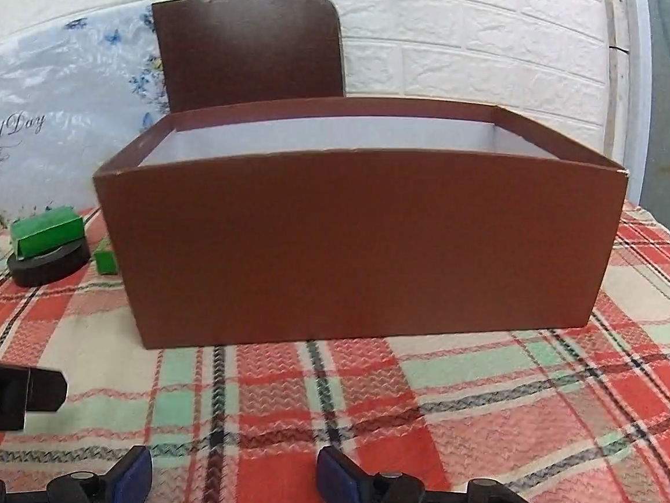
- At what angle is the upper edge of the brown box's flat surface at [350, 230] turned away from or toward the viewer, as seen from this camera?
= 26° toward
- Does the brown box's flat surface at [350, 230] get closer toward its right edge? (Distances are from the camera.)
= no
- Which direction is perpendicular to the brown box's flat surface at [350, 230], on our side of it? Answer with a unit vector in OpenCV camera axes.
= [0.11, 0.48, -0.87]
